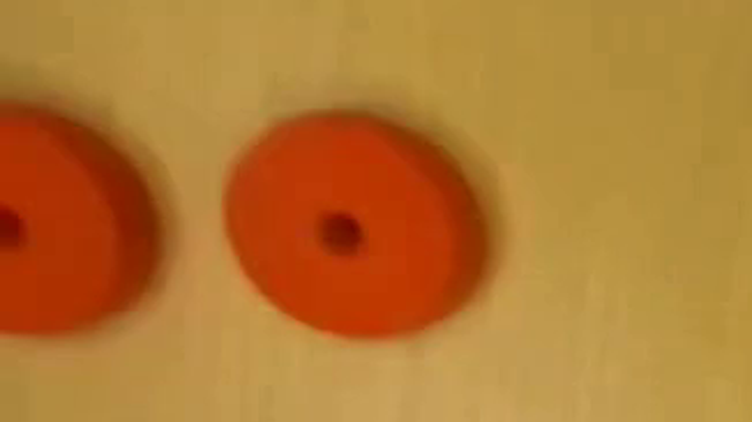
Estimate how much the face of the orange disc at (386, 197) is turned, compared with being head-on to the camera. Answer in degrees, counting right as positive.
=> -27
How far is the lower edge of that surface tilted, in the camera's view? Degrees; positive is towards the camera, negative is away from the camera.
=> -13
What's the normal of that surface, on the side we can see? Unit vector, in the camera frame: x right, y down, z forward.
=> x=-0.45, y=0.21, z=-0.87
